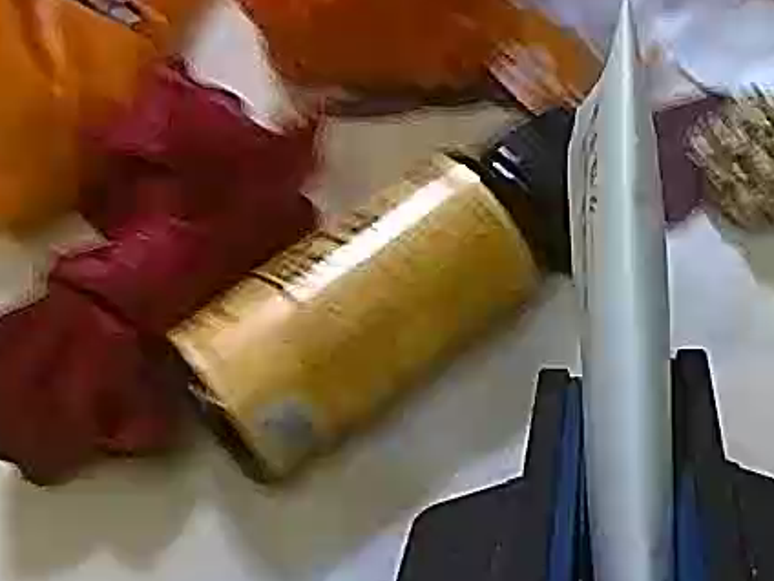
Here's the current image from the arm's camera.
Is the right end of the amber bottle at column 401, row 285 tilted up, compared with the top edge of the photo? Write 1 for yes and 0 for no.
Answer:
1
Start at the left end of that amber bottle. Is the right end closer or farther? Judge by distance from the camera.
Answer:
Farther
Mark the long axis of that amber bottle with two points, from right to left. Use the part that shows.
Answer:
column 595, row 146 and column 208, row 424
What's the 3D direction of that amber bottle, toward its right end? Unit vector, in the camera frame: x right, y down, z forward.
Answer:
[0.79, -0.56, 0.25]
